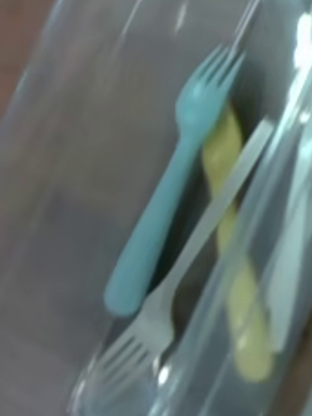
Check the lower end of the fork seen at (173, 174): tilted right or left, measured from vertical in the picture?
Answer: Left.
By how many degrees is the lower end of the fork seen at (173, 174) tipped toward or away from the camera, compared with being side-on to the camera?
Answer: Away by 16 deg.
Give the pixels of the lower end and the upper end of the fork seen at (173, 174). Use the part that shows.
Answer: (115, 315) and (226, 47)
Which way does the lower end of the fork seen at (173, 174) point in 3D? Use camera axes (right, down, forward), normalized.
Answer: (-0.31, 0.90, 0.32)
